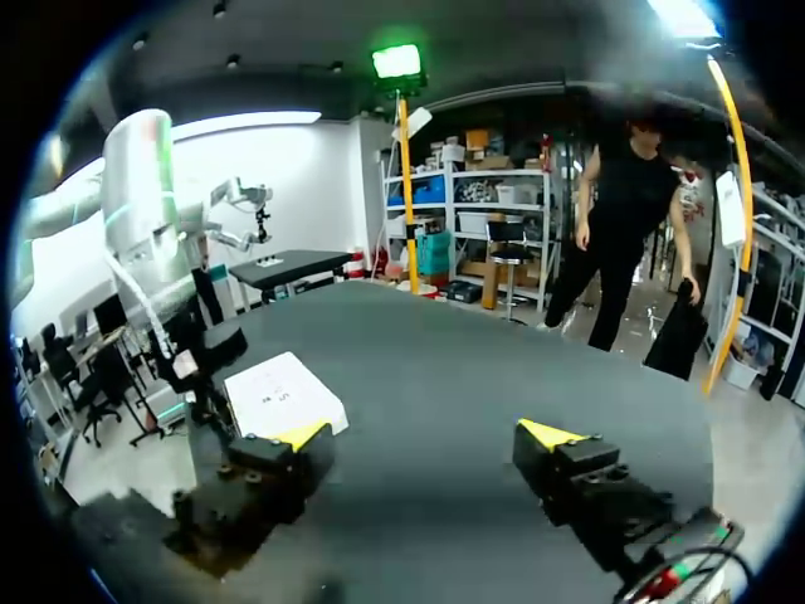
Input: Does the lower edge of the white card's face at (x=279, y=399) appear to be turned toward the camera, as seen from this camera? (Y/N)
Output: Y
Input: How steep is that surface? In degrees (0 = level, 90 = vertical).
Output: 1°.
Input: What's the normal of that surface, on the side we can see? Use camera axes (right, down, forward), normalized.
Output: x=-0.06, y=-0.94, z=-0.34
